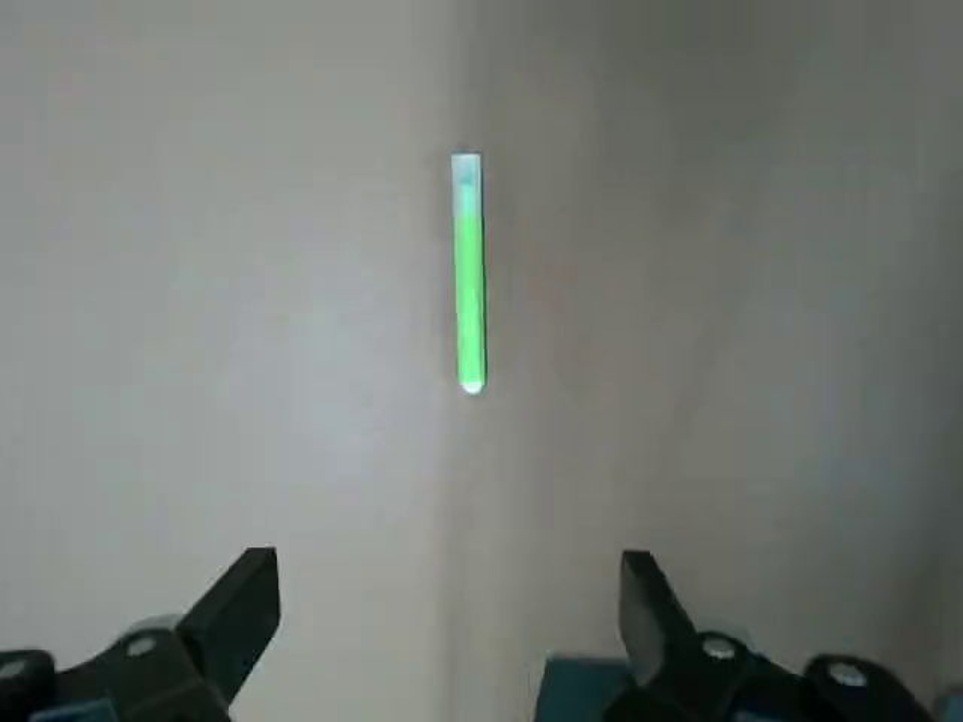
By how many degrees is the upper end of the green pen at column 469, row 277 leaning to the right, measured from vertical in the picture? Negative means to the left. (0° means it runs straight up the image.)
-2
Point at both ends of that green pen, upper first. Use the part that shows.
column 465, row 153 and column 473, row 394
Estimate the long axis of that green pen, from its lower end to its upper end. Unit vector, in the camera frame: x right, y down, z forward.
[-0.03, -0.96, -0.26]
